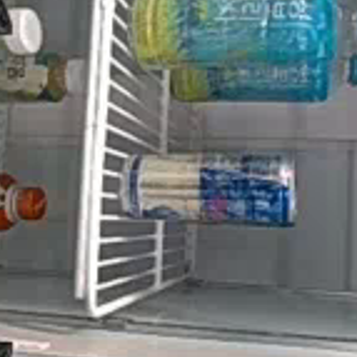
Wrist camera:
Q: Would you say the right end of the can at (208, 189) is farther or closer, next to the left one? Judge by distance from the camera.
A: closer
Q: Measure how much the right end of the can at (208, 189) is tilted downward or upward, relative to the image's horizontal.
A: 1° down
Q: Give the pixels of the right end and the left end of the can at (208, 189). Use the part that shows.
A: (296, 190) and (121, 188)
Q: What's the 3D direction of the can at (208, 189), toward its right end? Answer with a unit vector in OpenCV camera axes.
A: x=0.98, y=0.01, z=-0.21
